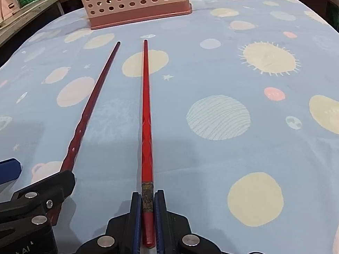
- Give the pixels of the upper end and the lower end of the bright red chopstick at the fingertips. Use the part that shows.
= [145, 40] and [148, 248]
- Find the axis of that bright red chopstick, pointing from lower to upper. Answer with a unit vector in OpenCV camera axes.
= x=-0.08, y=-0.72, z=0.69
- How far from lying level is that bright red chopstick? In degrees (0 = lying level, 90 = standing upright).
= 2°
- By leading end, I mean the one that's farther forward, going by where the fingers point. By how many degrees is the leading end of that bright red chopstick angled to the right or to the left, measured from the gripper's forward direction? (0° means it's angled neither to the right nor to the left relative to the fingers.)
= 1° left
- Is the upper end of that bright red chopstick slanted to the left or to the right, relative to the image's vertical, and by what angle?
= 1° left
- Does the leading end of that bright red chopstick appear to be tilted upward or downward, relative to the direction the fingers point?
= up
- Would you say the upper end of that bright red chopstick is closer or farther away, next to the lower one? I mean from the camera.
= farther away
